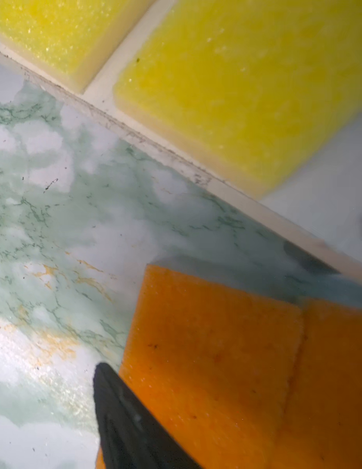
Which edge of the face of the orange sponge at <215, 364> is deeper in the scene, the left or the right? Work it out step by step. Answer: Normal (right, down, forward): x=0.11, y=-0.13, z=-0.99
Result: The right edge
